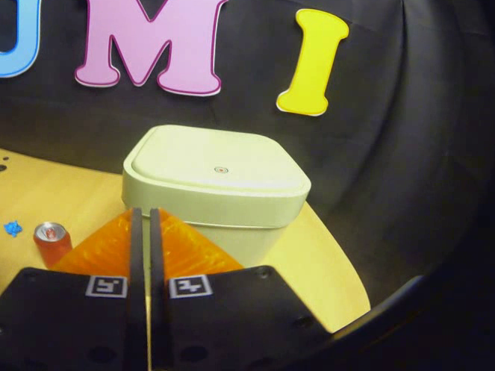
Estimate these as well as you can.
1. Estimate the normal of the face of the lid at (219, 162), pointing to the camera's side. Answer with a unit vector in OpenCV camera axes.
(0.23, -0.84, -0.49)
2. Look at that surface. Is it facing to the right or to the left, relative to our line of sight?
Right
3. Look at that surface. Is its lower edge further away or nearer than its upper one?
Nearer
